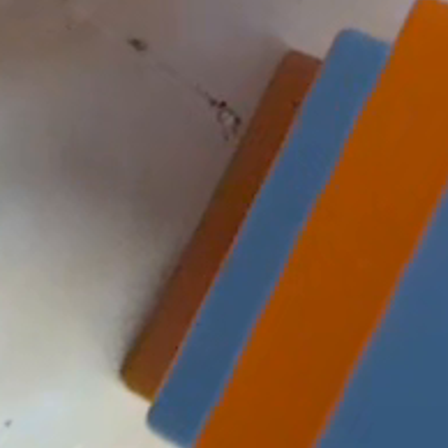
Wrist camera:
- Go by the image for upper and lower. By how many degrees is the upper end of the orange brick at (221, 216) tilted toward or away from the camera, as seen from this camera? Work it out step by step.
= Ends: upper (305, 50); lower (132, 394)
Axis, lower to upper (right, down, forward): x=0.46, y=-0.89, z=0.08
Result: Away by 5°.
